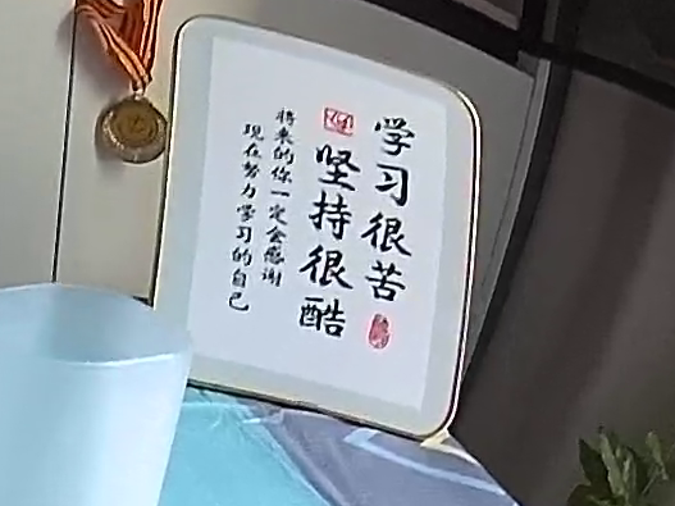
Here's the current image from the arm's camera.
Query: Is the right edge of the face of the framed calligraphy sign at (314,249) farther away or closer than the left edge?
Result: Farther away
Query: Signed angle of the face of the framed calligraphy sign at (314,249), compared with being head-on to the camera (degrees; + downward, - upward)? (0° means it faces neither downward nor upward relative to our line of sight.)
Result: -11
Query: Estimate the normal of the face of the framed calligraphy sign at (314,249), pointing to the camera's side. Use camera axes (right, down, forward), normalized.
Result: (0.32, -0.17, -0.93)
